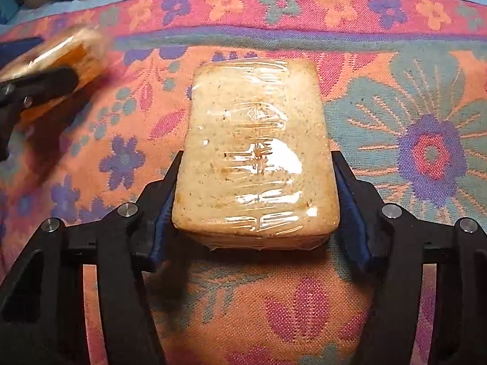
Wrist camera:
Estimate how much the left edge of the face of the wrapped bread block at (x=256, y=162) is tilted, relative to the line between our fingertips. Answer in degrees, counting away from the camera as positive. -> 2
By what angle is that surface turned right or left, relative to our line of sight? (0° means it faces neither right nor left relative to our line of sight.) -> 2 degrees left
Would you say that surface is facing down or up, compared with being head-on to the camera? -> up
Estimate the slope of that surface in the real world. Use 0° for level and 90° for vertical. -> 6 degrees
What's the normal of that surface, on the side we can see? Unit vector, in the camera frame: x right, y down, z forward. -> (-0.08, -0.27, -0.96)
